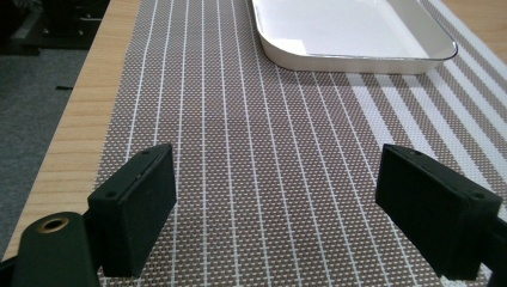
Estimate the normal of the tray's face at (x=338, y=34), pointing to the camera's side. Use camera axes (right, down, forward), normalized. x=0.11, y=-0.57, z=-0.82
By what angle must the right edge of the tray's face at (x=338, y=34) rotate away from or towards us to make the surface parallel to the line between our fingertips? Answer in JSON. {"turn": "towards", "degrees": 6}
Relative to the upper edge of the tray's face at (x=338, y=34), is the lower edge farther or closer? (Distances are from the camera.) closer
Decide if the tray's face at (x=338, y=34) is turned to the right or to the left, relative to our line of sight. right
